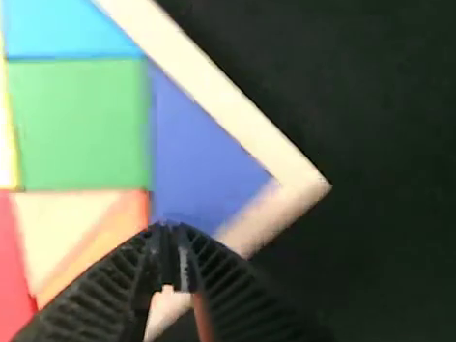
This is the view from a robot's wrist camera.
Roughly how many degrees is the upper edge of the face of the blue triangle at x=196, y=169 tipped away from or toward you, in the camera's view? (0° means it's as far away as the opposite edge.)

20° toward

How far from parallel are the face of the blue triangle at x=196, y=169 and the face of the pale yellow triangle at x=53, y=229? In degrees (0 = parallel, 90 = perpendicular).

2°

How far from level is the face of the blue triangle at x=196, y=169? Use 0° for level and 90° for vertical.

2°

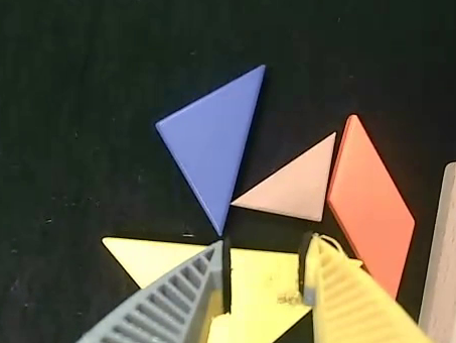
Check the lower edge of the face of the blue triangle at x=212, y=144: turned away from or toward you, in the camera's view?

Toward

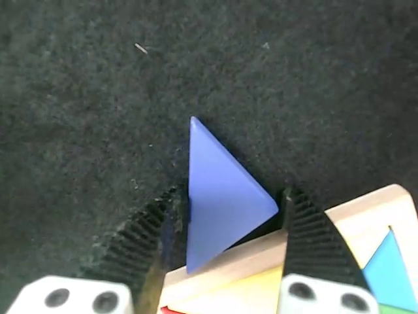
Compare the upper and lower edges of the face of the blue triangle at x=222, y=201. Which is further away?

Lower

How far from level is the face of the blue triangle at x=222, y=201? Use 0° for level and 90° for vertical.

6°

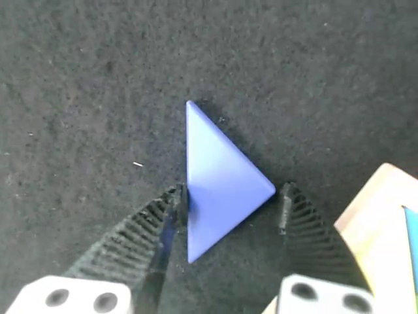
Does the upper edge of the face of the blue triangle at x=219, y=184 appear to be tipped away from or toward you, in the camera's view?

Toward

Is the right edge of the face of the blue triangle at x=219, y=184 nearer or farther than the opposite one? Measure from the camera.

Nearer

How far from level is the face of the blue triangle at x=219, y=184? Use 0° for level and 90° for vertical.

1°

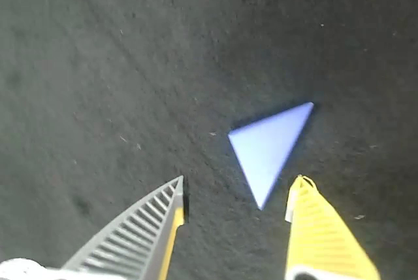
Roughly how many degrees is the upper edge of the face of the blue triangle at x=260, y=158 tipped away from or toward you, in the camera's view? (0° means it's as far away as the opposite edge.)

23° toward

